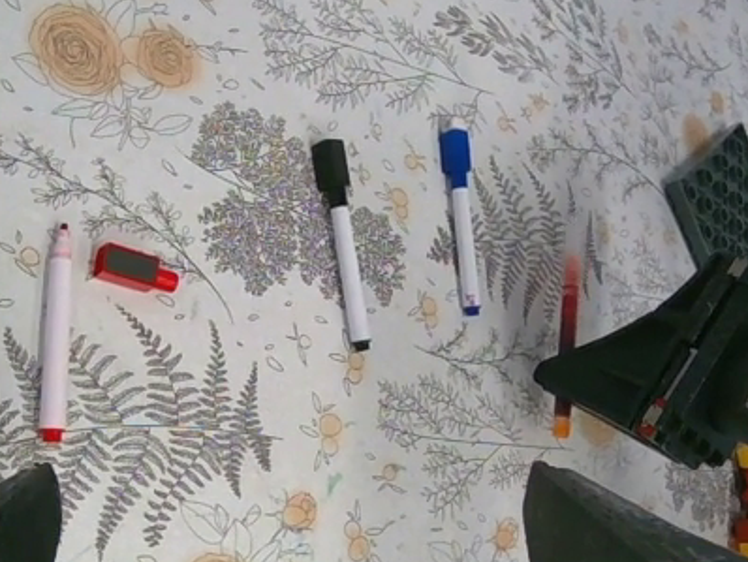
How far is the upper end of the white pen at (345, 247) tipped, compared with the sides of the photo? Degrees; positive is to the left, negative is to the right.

10

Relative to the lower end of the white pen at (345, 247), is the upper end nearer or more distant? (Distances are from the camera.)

More distant

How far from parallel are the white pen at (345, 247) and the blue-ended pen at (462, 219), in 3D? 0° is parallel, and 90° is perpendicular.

5°

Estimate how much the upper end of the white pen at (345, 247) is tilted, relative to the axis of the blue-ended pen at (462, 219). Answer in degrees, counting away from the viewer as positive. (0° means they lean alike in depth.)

-4

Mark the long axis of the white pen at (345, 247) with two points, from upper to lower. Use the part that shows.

(326, 139) and (362, 351)

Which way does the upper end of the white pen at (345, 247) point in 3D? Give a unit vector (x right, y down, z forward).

x=-0.17, y=-0.98, z=0.11

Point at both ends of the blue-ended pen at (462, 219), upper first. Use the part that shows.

(451, 119) and (472, 315)

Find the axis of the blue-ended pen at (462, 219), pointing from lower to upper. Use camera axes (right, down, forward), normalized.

x=-0.10, y=-0.98, z=0.17

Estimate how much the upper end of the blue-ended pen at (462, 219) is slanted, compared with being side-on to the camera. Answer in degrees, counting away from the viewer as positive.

14

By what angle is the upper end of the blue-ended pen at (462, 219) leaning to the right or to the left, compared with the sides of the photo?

6° left

